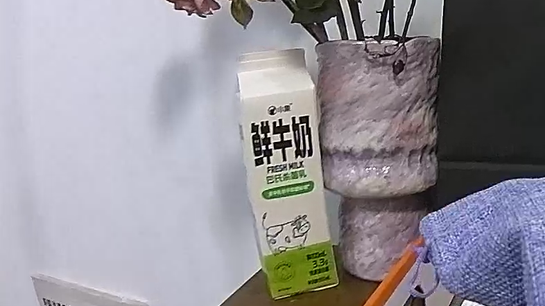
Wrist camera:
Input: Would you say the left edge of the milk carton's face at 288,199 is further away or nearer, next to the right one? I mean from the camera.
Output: Nearer
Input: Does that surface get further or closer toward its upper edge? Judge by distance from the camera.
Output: Closer
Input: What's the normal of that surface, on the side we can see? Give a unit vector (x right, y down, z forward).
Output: [0.12, 0.16, -0.98]
